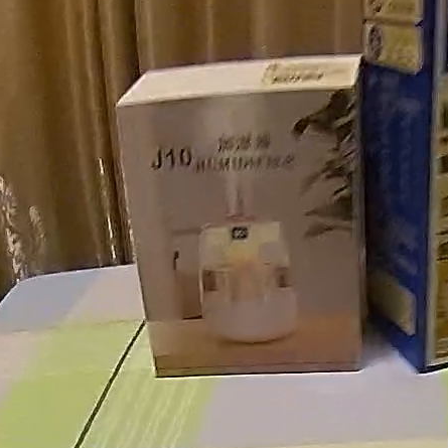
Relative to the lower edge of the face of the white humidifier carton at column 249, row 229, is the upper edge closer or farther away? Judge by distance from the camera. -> closer
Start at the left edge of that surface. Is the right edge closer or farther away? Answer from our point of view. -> closer
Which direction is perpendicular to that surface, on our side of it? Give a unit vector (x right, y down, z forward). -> (-0.18, 0.33, -0.92)
